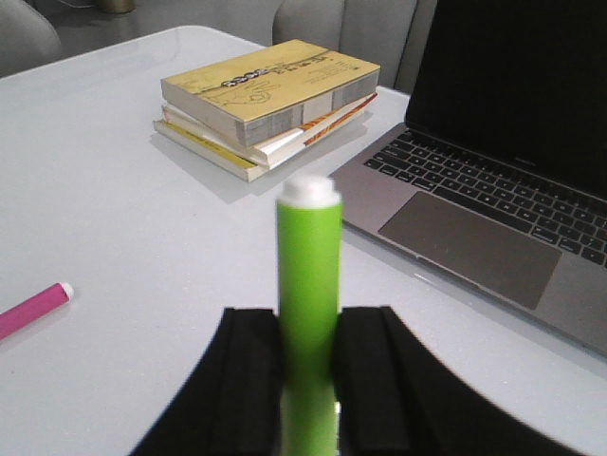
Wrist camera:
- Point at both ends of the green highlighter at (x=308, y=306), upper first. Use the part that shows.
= (x=308, y=175) and (x=308, y=455)
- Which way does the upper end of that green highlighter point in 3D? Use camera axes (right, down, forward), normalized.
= x=0.00, y=-0.93, z=-0.36
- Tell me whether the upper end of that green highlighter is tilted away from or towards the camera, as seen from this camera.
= towards
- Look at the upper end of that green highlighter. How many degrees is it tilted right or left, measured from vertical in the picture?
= 0°
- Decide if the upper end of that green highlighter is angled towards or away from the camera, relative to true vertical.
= away
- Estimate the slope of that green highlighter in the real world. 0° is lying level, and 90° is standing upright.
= 70°
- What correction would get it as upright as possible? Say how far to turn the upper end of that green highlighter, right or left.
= turn it right by 3°
